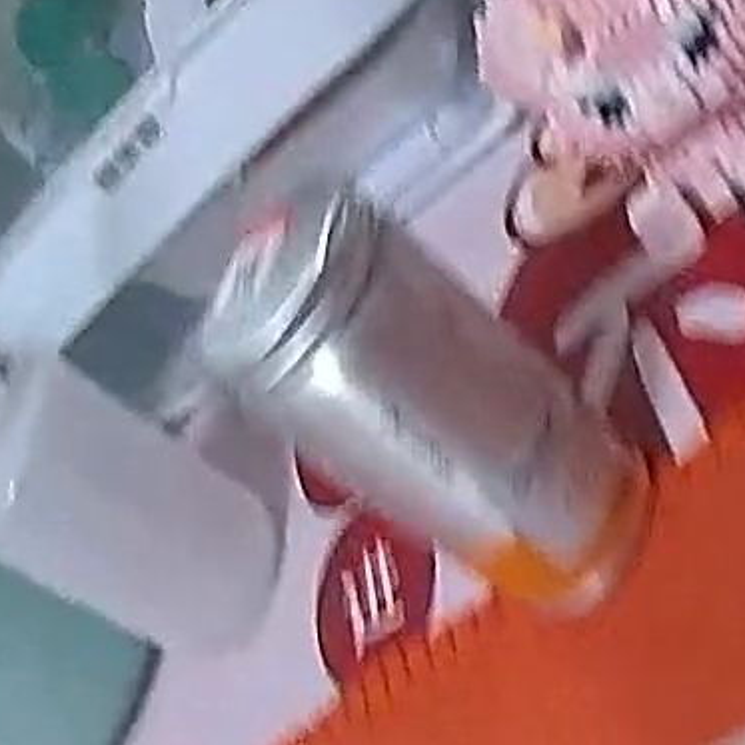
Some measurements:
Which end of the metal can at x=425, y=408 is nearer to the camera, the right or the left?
left
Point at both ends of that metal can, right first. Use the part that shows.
x=618, y=574 and x=246, y=230
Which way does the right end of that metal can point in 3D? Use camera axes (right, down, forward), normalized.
x=0.71, y=0.59, z=0.38
